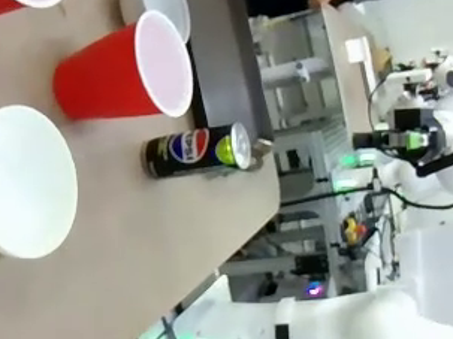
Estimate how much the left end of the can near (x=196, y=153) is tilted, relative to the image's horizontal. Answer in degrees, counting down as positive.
8
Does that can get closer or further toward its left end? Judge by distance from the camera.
further
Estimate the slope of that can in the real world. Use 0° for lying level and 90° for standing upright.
88°
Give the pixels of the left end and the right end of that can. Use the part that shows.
(x=142, y=161) and (x=250, y=145)
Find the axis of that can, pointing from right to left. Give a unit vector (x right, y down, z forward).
x=-0.93, y=0.12, z=0.35
